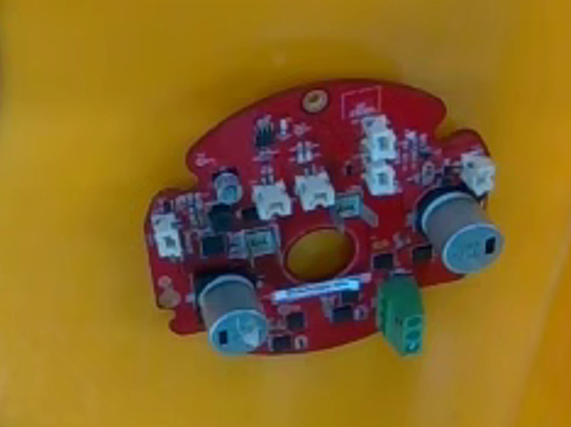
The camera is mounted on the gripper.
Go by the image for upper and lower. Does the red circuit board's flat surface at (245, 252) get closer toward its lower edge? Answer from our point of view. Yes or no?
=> no
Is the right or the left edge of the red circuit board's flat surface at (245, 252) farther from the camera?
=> the right edge
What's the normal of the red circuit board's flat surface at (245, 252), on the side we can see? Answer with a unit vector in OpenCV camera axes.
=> x=0.27, y=0.61, z=-0.74
